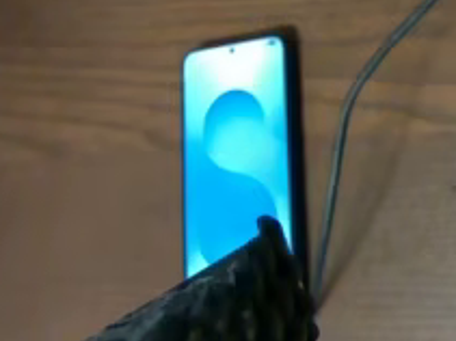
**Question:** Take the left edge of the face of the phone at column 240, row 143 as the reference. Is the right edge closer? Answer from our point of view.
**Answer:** yes

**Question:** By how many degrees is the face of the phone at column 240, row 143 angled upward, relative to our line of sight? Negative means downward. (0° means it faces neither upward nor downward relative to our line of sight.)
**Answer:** -1

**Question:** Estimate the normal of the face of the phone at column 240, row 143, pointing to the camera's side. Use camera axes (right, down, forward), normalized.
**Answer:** x=-0.71, y=0.04, z=-0.70

